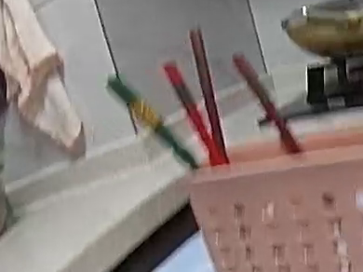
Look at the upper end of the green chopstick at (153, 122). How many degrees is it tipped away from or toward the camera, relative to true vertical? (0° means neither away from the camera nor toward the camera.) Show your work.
Ends: upper (109, 77); lower (197, 168)
Axis, lower to upper (right, down, forward): x=-0.65, y=-0.72, z=-0.24
Up: x=-0.32, y=-0.94, z=-0.14
Result: toward by 6°

